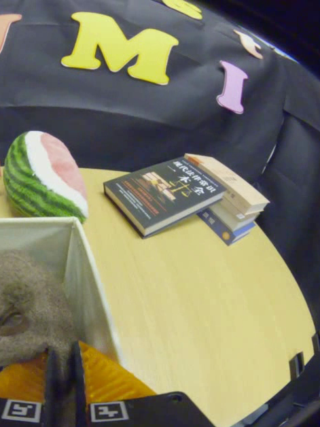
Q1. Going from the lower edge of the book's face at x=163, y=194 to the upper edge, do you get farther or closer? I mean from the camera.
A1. Farther

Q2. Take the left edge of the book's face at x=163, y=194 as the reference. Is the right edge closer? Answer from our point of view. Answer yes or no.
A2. No

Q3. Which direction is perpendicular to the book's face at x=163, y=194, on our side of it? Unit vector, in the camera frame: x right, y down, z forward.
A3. [0.15, -0.63, -0.76]

